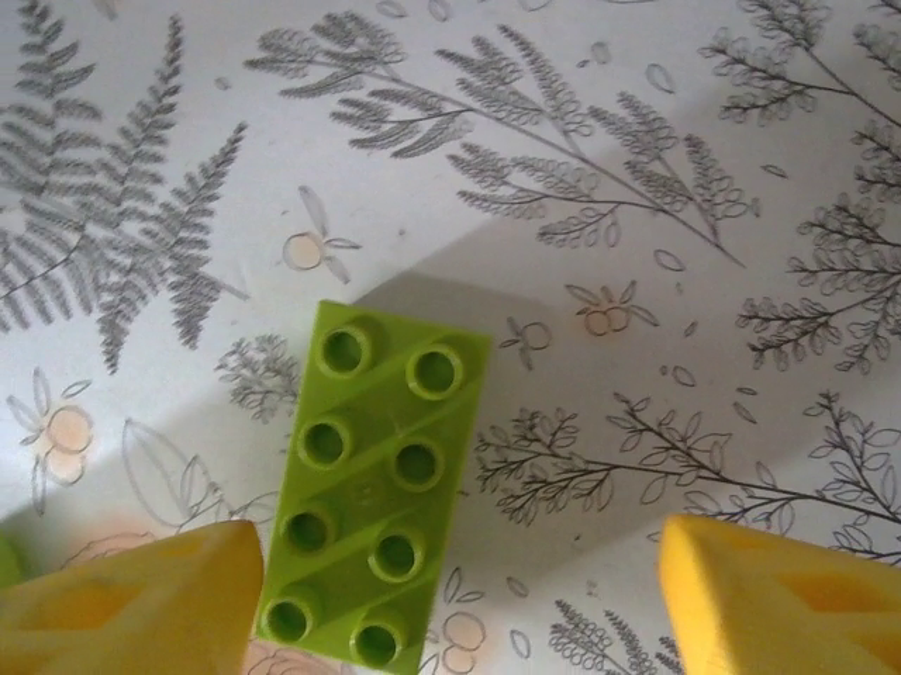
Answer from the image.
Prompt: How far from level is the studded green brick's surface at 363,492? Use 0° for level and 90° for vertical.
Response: 2°

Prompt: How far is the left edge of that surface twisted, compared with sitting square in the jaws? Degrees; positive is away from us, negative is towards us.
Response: 3

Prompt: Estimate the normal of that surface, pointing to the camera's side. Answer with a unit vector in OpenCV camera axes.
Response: [-0.06, 0.03, -1.00]

